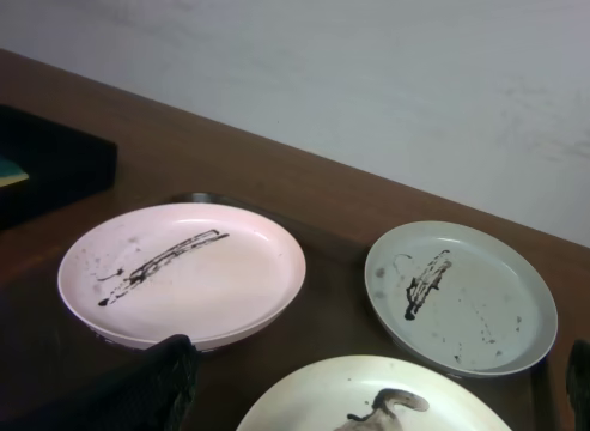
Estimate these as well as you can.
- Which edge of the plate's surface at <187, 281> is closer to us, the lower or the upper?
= lower
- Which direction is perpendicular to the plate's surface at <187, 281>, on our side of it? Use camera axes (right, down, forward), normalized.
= [0.14, -0.84, -0.52]
